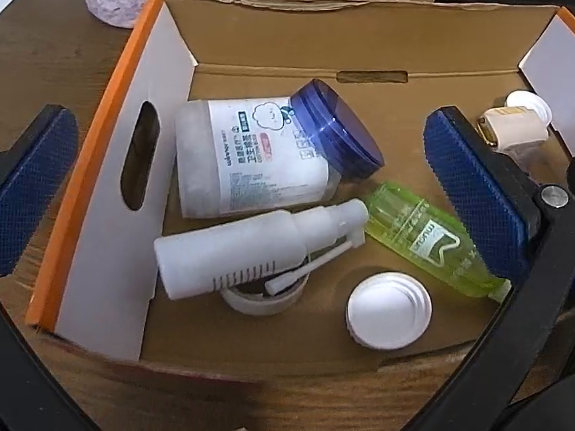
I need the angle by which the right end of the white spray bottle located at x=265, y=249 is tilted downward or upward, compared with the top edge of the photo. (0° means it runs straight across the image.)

14 deg up

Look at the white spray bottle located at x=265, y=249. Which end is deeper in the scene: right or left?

Right

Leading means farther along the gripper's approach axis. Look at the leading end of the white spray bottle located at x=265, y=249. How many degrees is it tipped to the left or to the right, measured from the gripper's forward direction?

66 deg right

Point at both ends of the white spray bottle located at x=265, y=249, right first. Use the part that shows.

x=370, y=216 and x=158, y=271

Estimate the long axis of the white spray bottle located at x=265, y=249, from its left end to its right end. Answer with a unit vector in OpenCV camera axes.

x=0.85, y=-0.22, z=0.48

